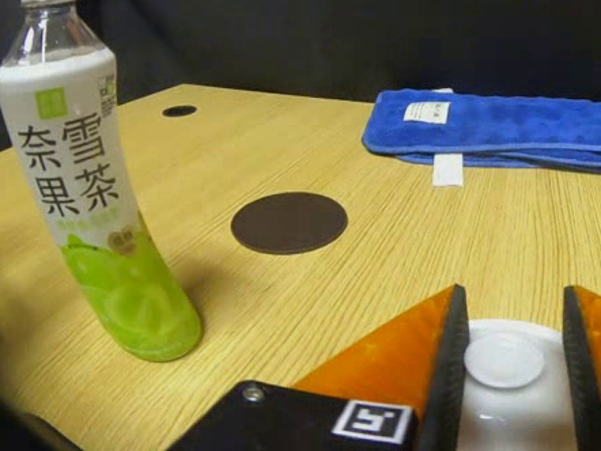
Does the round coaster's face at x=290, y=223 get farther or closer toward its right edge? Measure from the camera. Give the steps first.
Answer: Normal (right, down, forward): (-0.15, -0.84, -0.52)
Result: closer
